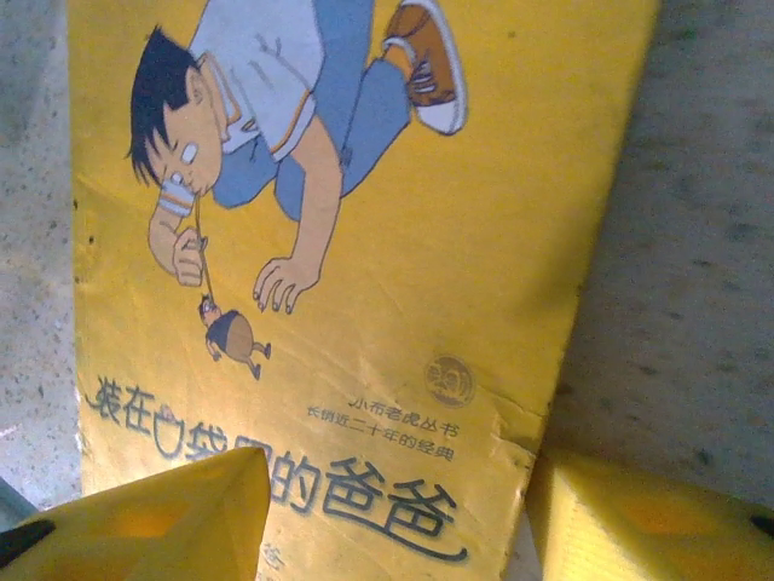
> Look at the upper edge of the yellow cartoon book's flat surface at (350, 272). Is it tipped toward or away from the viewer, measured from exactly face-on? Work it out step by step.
Normal (right, down, forward): x=-0.48, y=0.16, z=-0.86
Result: toward
